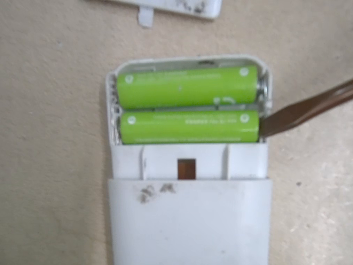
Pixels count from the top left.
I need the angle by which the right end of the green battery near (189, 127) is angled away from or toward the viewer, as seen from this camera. 4 degrees toward the viewer
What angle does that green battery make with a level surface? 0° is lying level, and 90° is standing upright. 1 degree
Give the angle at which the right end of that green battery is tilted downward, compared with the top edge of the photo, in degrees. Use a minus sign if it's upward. 0
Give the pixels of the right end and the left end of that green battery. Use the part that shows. (259, 127) and (119, 128)
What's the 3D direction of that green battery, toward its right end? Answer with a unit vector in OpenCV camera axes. (0.99, -0.01, -0.13)
